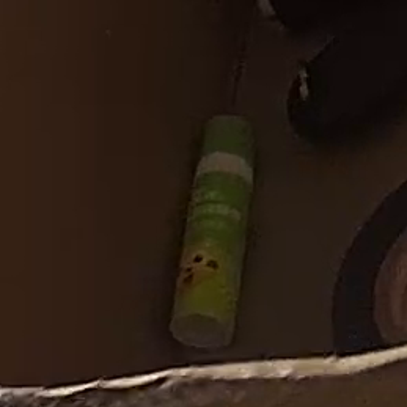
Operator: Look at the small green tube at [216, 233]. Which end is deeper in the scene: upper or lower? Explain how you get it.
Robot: Ends: lower [197, 351]; upper [232, 114]
Axis, upper to lower (right, down, forward): [-0.13, 0.79, -0.61]
Result: Upper
